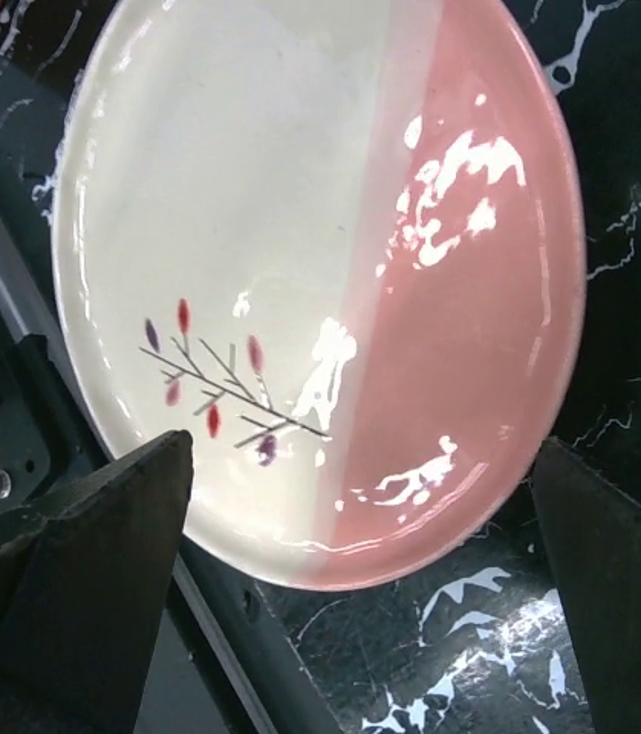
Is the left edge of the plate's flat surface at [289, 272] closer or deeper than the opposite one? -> Deeper.
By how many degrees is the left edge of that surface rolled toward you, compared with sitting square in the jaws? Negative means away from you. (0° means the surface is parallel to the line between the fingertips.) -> -30
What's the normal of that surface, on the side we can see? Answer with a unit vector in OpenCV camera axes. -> [-0.57, 0.13, -0.81]
